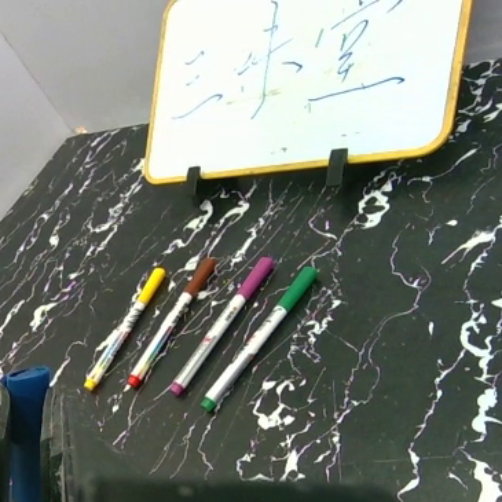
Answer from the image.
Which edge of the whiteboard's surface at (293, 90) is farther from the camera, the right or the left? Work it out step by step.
Normal (right, down, forward): (-0.49, -0.20, -0.85)
Result: Left.
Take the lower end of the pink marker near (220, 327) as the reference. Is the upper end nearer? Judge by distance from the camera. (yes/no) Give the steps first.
Ends: upper (269, 258); lower (172, 393)
Axis, lower to upper (right, down, forward): (0.49, -0.72, 0.49)
Result: No.
